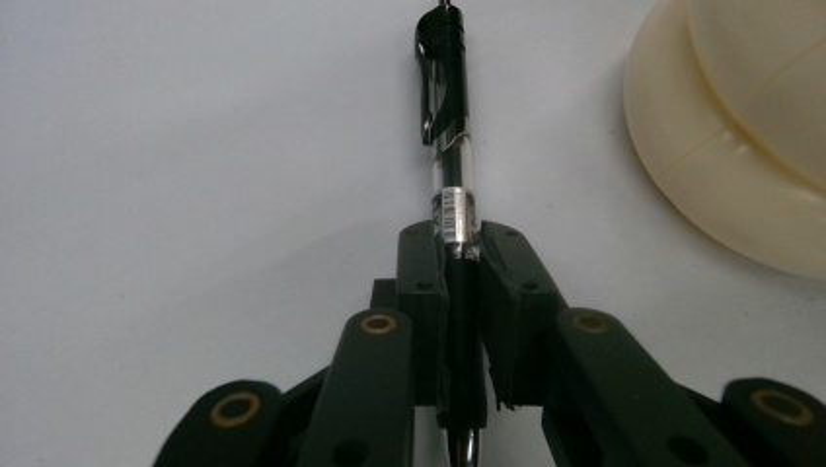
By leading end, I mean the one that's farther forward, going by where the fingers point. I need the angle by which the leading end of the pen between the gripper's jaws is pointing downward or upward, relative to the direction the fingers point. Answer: up by 51 deg
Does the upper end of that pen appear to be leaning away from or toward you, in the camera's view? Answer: away
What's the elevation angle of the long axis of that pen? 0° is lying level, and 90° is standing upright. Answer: 2 deg
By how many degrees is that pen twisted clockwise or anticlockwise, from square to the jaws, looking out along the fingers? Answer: anticlockwise by 2 deg
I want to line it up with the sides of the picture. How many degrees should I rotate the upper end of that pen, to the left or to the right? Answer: turn it right by 4 deg
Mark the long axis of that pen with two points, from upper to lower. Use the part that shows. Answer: column 438, row 3 and column 471, row 465
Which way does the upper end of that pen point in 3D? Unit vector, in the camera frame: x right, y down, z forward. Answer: (-0.03, -0.93, 0.37)
